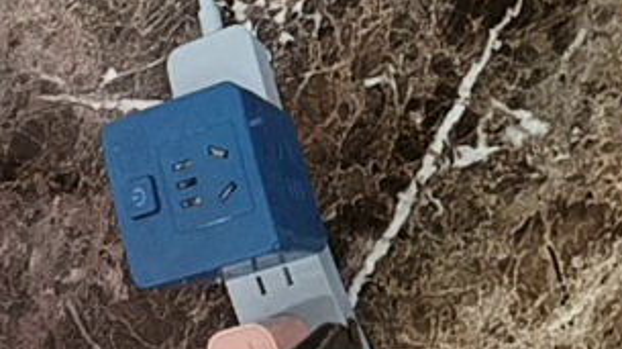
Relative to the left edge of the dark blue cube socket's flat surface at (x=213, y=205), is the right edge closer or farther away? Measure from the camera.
Closer.
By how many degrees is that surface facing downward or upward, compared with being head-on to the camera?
Up by 4°.
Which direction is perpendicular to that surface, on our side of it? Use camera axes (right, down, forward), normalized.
(-0.30, -0.10, -0.95)
